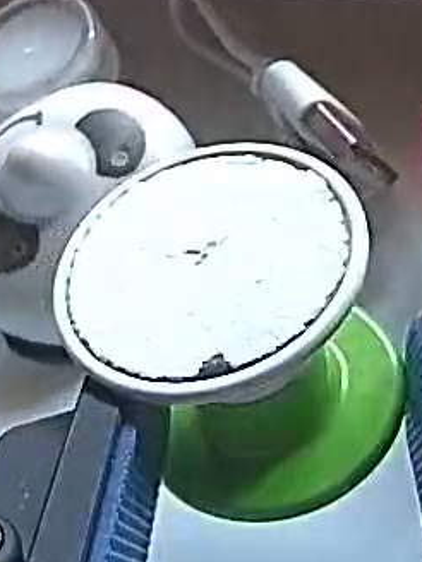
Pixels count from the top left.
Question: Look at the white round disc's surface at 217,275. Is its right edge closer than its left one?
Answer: yes

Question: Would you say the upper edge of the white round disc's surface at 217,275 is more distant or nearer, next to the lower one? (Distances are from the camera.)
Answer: more distant

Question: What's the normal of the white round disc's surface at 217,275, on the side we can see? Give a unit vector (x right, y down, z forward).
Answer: [-0.28, -0.60, -0.75]

